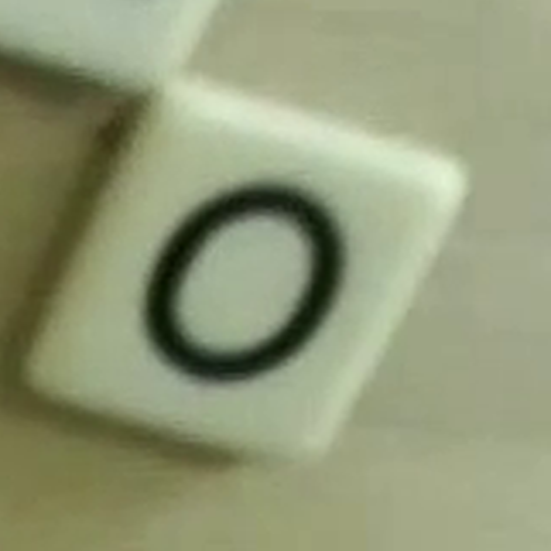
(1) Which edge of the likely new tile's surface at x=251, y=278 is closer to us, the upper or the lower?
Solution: The upper edge
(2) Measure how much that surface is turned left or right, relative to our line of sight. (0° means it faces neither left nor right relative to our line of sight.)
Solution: Right by 16 degrees
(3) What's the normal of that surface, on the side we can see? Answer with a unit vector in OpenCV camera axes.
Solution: x=0.27, y=0.31, z=-0.91
